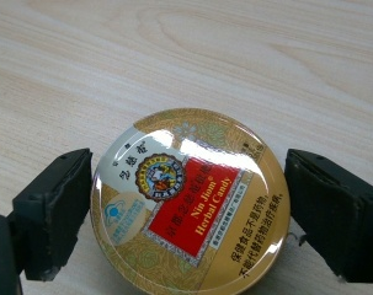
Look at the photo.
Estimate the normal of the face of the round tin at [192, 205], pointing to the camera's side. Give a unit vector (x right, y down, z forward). (0.03, -0.42, -0.91)
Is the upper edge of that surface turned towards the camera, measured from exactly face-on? no
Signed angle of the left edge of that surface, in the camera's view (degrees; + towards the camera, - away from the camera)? 3
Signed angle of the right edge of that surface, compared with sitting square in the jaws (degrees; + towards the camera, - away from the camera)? 3
